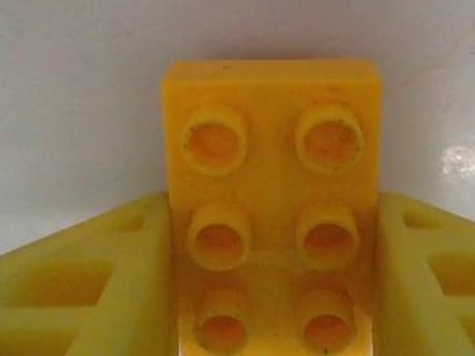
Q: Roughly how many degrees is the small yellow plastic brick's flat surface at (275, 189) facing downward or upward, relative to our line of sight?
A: downward by 28 degrees
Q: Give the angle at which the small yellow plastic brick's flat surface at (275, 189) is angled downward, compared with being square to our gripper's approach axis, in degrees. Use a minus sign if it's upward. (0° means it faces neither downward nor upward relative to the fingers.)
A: -14
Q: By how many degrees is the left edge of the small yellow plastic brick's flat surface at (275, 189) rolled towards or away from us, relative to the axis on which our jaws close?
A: towards us by 1 degree
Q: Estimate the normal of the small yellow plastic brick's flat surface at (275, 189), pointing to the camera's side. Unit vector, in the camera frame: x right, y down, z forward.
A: x=-0.04, y=0.46, z=-0.89
